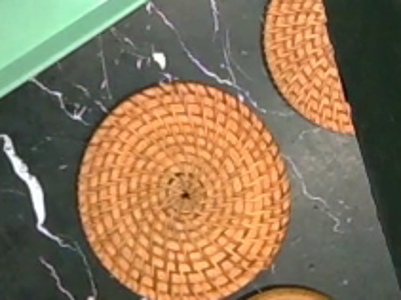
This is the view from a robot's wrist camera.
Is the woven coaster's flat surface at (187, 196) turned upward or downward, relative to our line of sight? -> down
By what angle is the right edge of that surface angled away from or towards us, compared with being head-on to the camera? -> away by 4 degrees
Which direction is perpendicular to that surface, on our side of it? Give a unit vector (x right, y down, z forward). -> [0.09, 0.19, -0.98]
